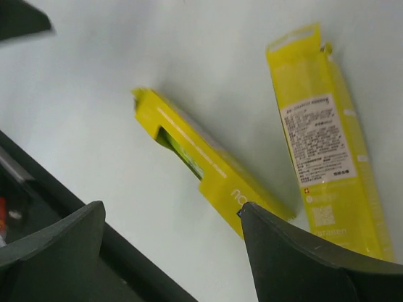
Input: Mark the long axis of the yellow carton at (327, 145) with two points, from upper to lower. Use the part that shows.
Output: (291, 32) and (363, 263)
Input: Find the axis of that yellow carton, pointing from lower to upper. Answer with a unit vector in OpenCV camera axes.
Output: [-0.21, -0.94, 0.25]
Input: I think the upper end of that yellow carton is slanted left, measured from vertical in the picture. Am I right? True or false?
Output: true
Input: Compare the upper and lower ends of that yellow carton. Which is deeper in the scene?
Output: upper
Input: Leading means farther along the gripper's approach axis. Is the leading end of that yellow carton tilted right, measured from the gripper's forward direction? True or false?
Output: false
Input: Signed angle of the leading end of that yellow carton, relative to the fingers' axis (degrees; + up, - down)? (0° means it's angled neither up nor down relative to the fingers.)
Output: 28
